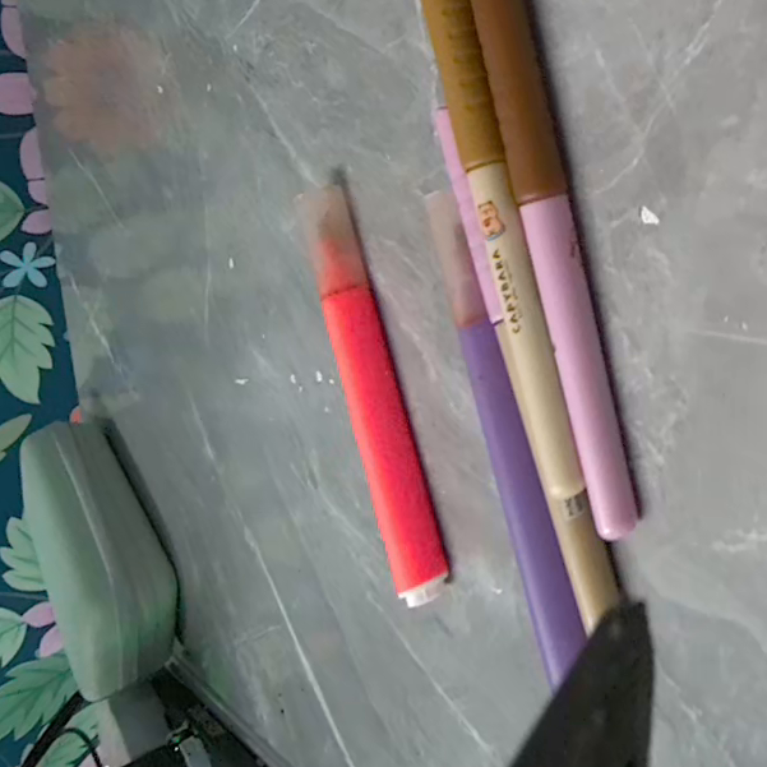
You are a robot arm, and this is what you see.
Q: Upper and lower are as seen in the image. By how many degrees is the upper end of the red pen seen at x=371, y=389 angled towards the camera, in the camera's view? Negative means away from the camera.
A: -7
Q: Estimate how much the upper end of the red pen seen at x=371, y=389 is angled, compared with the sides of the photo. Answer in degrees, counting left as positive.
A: 15
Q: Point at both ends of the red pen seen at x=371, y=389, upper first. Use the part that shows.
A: x=319, y=187 and x=426, y=600
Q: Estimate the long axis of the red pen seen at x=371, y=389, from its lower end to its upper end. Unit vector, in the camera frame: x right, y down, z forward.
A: x=-0.29, y=-0.95, z=0.11
